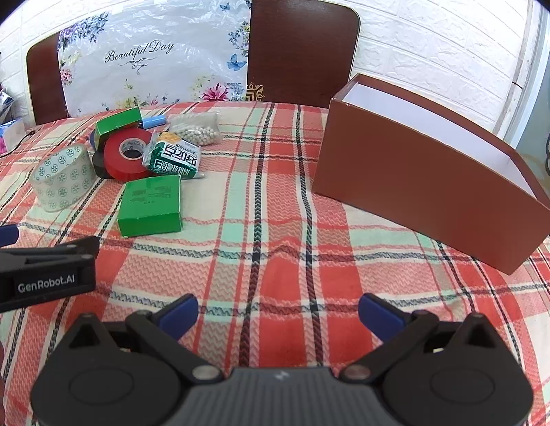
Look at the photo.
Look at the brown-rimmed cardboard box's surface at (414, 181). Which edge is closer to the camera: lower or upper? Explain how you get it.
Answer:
Normal (right, down, forward): (-0.41, 0.62, -0.66)
Result: The upper edge.
